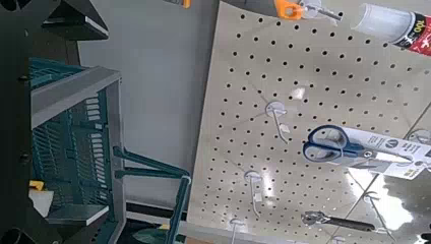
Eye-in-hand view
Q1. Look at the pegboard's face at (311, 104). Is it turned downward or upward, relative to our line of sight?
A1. Down.

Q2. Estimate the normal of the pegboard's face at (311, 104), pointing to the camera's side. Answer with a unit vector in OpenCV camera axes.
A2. x=-0.09, y=0.49, z=-0.87

